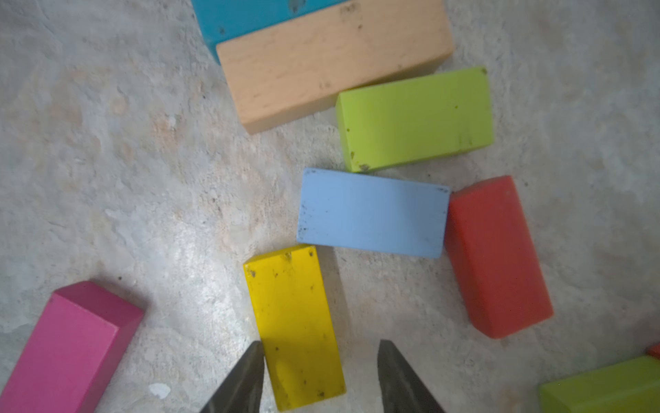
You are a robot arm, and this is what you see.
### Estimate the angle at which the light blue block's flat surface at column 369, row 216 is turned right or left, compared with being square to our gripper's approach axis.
4 degrees right

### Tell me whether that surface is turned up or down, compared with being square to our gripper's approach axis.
Up

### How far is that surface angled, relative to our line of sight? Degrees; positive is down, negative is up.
2

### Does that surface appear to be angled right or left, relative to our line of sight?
Right

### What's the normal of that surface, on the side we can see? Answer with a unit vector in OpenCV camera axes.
x=0.09, y=0.00, z=-1.00

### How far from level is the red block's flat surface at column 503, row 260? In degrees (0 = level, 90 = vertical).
1 degree

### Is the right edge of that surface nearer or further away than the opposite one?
Further away

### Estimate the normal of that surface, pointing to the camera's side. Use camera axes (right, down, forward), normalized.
x=0.10, y=-0.01, z=-1.00

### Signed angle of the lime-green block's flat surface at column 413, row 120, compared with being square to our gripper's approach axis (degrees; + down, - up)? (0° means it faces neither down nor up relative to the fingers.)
-24

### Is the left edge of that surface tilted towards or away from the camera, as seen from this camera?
Towards

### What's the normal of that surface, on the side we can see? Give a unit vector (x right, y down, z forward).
x=0.10, y=0.00, z=-0.99

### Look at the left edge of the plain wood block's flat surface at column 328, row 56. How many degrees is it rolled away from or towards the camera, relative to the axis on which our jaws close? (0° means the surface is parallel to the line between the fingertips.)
3 degrees towards

